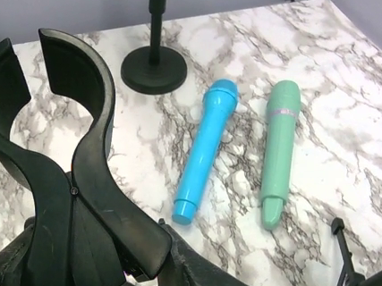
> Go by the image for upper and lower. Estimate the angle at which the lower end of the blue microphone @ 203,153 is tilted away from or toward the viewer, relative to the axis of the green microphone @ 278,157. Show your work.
Ends: lower 179,223; upper 227,79
Axis, upper to lower (right, down, forward): [-0.26, 0.75, -0.61]
Other ends: lower 268,230; upper 287,80
Other axis, upper to lower: [-0.20, 0.77, -0.60]
Result: 1 deg toward
